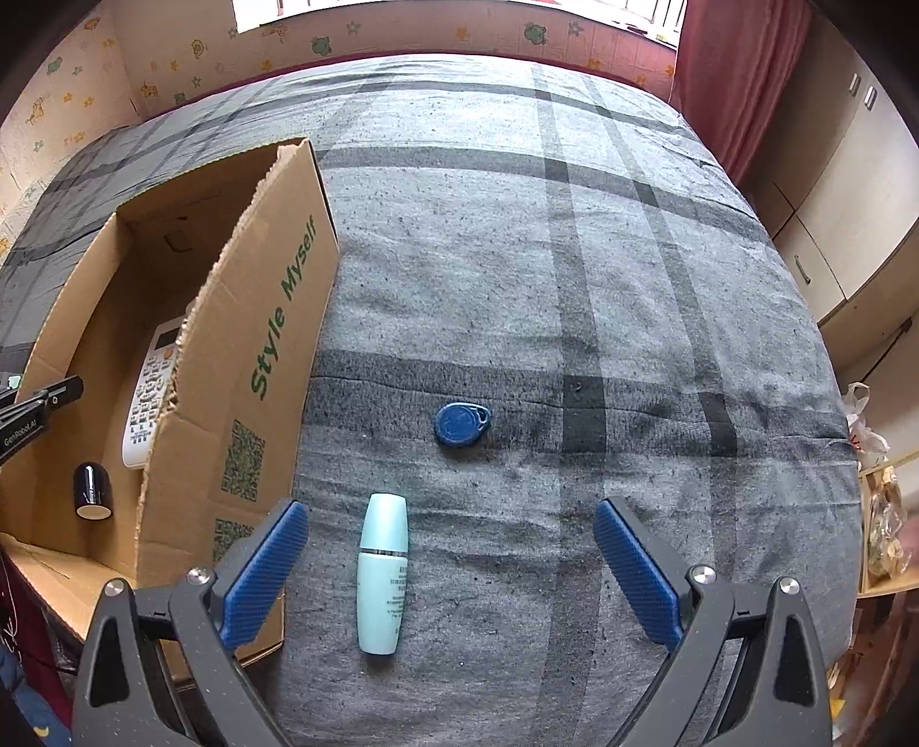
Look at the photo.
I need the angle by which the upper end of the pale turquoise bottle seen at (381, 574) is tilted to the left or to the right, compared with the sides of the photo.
Right by 5 deg.
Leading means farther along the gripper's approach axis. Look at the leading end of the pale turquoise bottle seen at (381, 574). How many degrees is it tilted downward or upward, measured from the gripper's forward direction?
Up by 49 deg.
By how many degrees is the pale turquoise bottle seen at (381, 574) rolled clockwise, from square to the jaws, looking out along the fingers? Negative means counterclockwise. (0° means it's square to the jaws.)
5
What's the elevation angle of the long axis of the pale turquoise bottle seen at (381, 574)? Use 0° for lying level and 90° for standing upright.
3 deg.
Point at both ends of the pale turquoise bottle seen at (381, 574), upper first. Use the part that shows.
(390, 494) and (375, 654)
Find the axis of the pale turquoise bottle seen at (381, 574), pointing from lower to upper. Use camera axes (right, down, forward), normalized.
(0.06, -0.86, 0.51)
